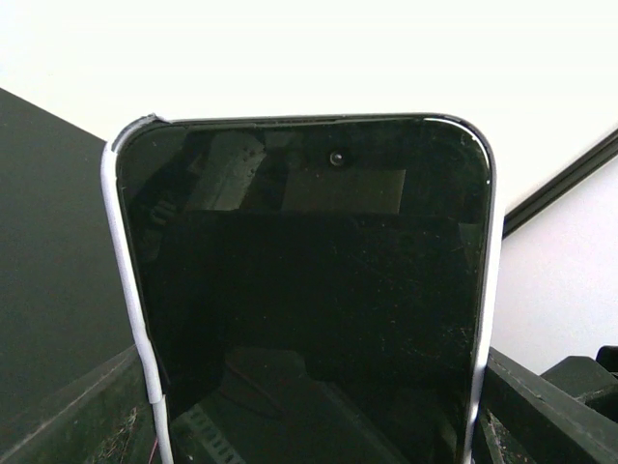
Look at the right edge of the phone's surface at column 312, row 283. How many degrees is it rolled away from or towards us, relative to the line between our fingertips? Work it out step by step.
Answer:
Normal (right, down, forward): [-0.11, 0.24, -0.97]
Line between the fingertips: [1.00, 0.00, -0.02]
Result: 5 degrees towards.
